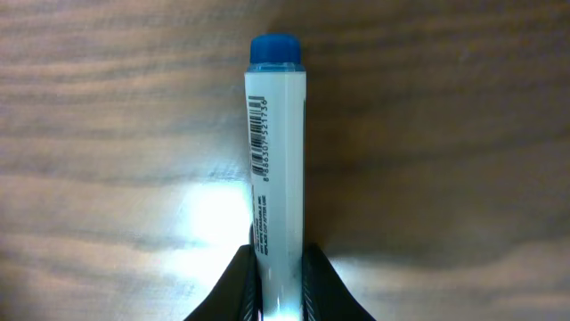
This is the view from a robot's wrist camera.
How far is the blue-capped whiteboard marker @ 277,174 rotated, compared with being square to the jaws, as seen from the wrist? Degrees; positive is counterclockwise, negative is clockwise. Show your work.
Ends: upper 275,34; lower 280,320
Axis, lower to upper (right, down, forward): x=-0.01, y=-0.97, z=-0.25
Fingers: x=0.00, y=-0.42, z=0.91
Result: 1
